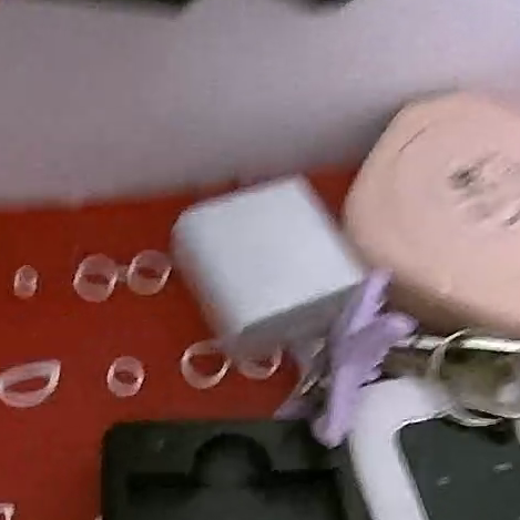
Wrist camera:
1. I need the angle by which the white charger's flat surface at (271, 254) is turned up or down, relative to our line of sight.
34 degrees up
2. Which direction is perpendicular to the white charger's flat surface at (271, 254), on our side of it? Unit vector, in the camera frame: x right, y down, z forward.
[0.08, -0.56, -0.83]
